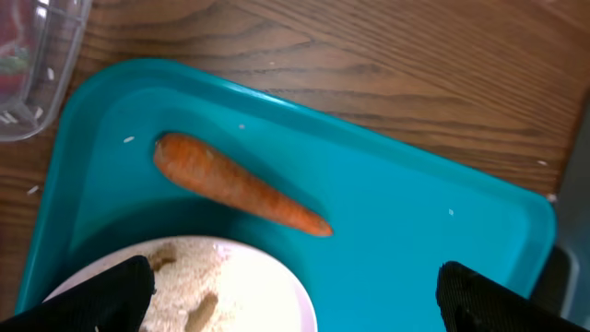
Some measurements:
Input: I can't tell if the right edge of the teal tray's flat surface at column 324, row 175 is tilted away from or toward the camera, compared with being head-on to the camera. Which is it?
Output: Away.
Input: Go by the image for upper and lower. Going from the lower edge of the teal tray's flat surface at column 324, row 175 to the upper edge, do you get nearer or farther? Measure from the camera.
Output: Nearer.
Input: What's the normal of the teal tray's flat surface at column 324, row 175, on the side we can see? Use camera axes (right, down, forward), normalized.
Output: [0.30, 0.22, -0.93]
